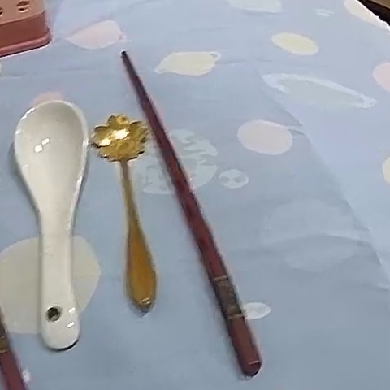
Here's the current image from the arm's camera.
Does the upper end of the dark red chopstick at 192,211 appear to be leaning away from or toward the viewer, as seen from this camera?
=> Away from the viewer.
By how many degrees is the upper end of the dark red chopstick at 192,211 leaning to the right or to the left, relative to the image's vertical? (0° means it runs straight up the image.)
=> To the left by 22°.
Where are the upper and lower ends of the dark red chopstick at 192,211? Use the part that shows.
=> 122,51 and 254,375
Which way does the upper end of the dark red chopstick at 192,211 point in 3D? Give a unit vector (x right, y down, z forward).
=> x=-0.28, y=-0.66, z=0.70
